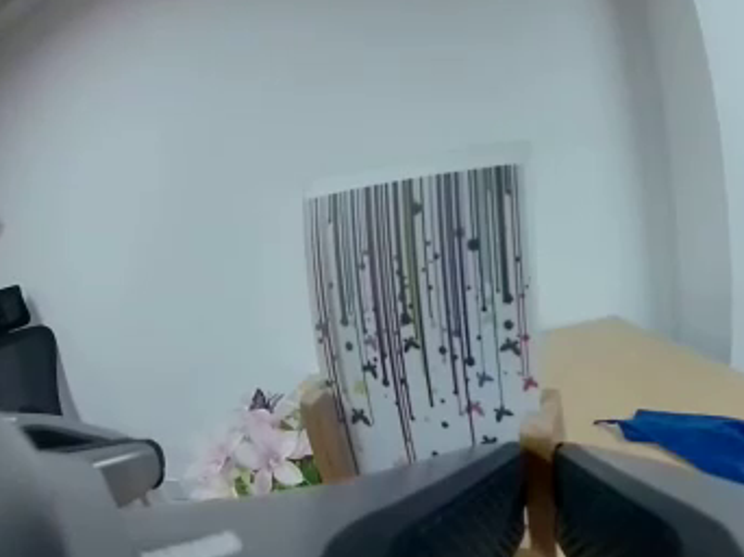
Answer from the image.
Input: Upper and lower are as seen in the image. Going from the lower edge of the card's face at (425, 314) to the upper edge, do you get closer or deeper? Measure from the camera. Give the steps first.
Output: Normal (right, down, forward): (-0.62, 0.08, -0.78)
Result: closer
